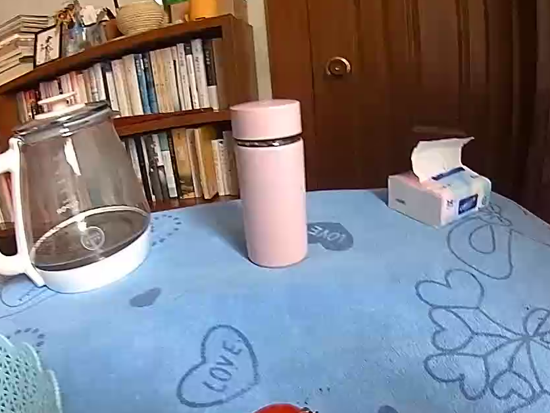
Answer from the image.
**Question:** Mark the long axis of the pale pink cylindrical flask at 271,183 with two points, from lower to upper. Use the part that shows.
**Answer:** 278,266 and 264,100

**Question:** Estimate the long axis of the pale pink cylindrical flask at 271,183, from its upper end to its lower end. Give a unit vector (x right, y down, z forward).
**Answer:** [0.08, 0.94, 0.34]

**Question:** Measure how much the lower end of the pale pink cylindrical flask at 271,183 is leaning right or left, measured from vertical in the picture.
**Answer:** Right by 5 deg

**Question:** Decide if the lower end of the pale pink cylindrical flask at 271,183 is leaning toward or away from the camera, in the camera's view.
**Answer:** Away from the camera

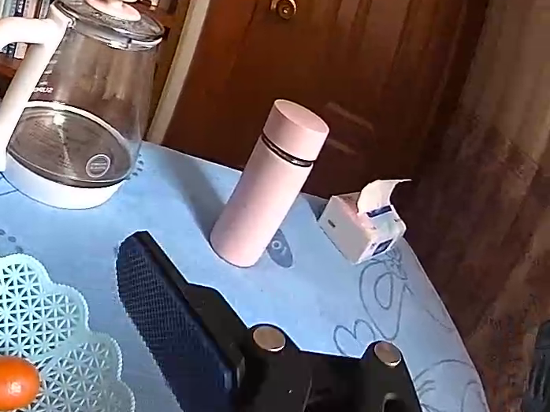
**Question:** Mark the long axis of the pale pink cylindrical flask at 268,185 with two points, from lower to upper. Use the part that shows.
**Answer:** 227,260 and 303,106

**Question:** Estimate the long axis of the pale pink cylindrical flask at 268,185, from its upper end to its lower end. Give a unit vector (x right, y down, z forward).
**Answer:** [-0.45, 0.80, 0.40]

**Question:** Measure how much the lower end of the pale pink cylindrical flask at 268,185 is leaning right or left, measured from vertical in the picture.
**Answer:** Left by 26 deg

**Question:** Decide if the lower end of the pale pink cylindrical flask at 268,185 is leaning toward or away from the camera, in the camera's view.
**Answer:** Away from the camera

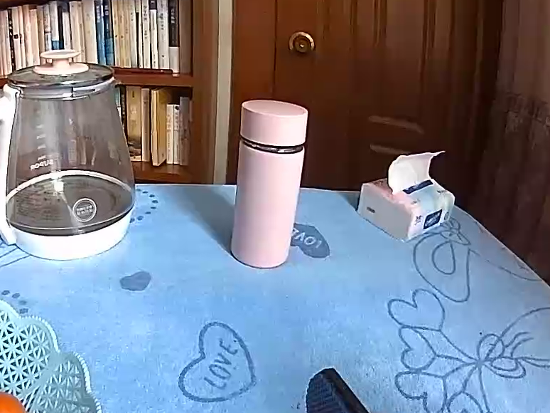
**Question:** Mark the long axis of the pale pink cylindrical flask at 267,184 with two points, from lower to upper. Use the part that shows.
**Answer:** 255,267 and 276,100

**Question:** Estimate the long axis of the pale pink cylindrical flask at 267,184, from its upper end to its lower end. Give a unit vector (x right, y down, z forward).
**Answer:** [-0.14, 0.90, 0.41]

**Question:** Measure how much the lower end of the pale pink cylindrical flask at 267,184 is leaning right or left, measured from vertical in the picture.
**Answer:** Left by 7 deg

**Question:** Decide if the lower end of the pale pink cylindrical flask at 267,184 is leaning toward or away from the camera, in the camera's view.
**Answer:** Away from the camera

